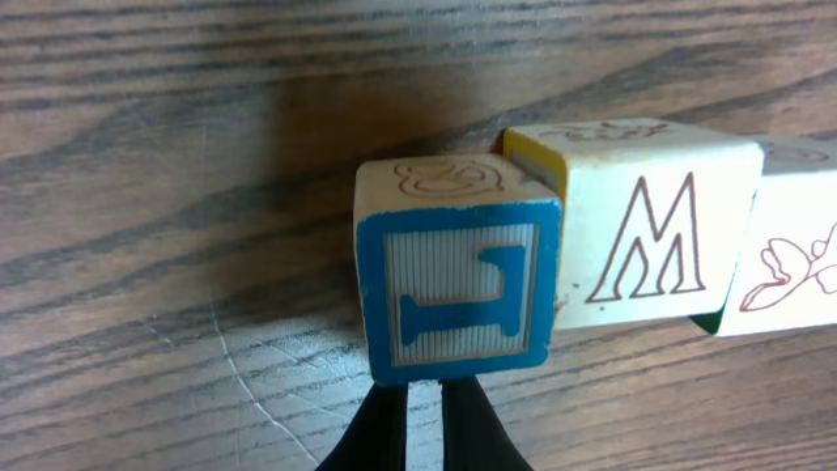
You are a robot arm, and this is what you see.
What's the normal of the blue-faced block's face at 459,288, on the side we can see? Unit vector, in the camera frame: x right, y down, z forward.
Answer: [0.10, 0.39, -0.92]
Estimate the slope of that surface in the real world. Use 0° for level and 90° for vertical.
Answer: 1 degree
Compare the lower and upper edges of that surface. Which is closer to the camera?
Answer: upper
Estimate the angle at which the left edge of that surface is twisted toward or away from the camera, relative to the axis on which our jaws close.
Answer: toward by 6 degrees
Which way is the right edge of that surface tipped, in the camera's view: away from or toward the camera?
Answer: away
